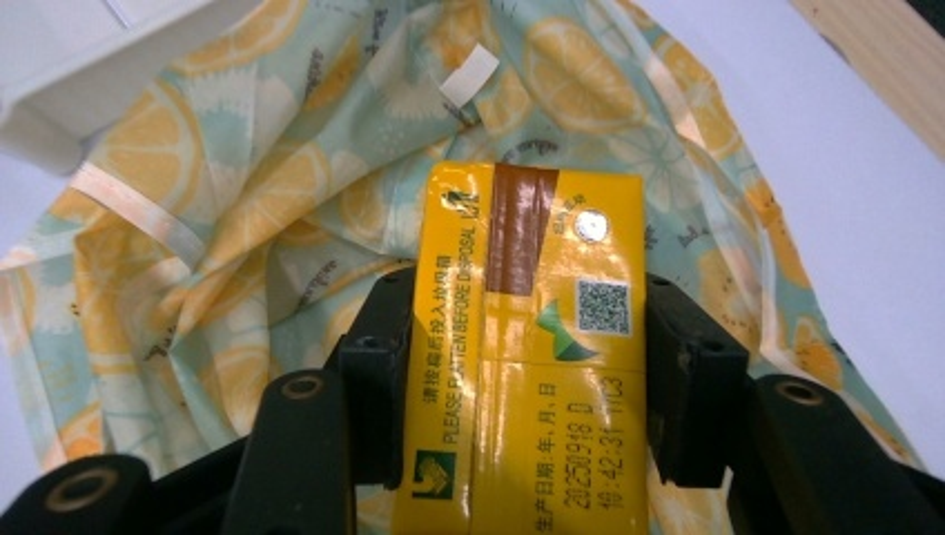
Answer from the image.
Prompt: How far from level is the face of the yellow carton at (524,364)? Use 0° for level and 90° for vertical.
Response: 11°

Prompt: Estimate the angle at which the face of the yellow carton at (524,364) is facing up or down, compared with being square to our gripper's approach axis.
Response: 39° up

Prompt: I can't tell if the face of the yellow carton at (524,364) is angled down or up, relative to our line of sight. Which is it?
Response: up

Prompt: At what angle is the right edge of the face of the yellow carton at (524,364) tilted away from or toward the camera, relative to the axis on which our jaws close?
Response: 0°

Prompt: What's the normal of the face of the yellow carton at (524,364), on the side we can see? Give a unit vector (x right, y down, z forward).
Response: (0.00, -0.36, -0.93)

